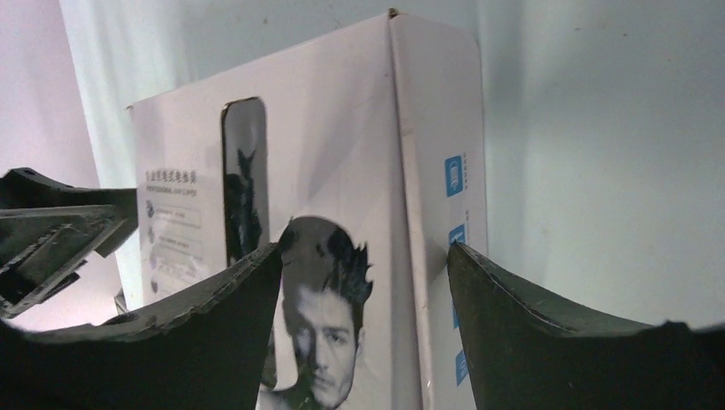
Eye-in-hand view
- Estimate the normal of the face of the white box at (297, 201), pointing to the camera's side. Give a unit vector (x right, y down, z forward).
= x=-0.65, y=0.10, z=-0.75
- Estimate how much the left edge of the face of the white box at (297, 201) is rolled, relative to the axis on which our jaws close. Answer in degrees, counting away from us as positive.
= 40
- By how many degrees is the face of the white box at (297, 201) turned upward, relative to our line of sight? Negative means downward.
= -9
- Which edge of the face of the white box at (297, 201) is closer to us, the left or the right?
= Right
